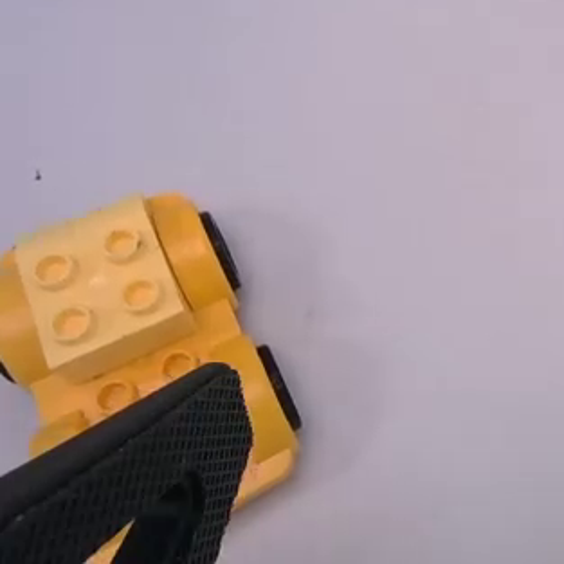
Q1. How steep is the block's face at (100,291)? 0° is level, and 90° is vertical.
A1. 3°

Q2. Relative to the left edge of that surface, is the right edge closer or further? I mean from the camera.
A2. closer

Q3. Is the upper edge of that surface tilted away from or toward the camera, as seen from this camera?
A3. away from the camera

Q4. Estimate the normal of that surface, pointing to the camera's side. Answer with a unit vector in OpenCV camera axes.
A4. [-0.08, -0.32, -0.94]

